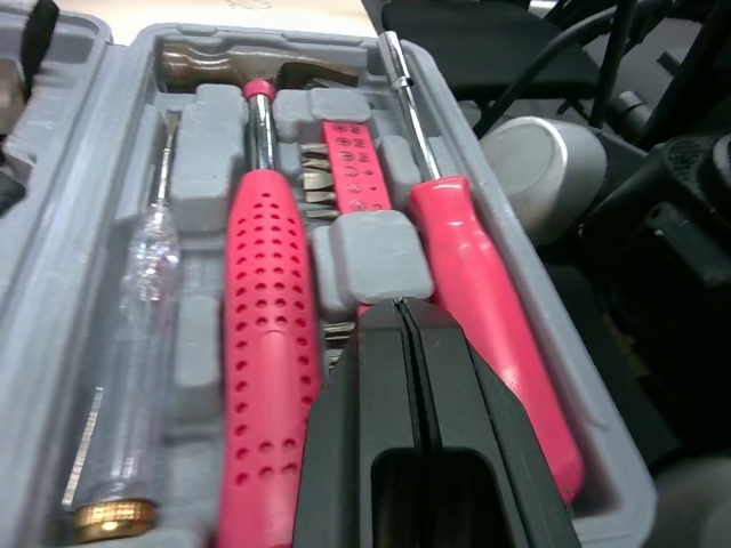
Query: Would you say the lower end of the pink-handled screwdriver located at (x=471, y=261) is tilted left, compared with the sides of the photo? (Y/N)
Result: N
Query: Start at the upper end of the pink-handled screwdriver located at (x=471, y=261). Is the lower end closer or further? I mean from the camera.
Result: closer
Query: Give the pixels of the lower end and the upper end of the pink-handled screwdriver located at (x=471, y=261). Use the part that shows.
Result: (x=571, y=500) and (x=375, y=38)
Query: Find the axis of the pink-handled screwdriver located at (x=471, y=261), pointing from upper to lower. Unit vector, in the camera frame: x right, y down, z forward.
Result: x=0.18, y=0.77, z=-0.61
